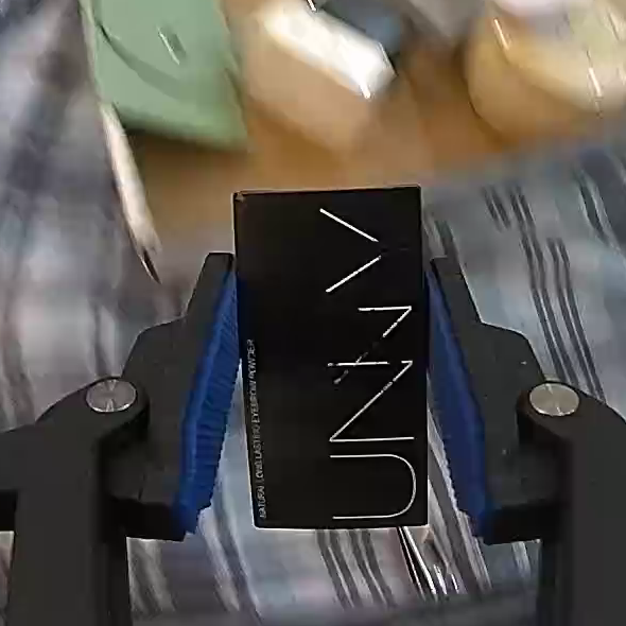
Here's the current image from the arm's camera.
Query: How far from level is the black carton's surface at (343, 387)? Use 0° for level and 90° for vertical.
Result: 30 deg.
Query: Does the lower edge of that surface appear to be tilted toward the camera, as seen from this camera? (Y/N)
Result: N
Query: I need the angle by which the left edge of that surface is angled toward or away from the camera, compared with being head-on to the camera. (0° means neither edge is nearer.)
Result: 1 deg away.
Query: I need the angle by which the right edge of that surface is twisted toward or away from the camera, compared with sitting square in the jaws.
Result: 2 deg toward.
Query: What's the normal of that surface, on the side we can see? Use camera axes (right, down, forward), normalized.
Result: [-0.05, 0.17, -0.98]
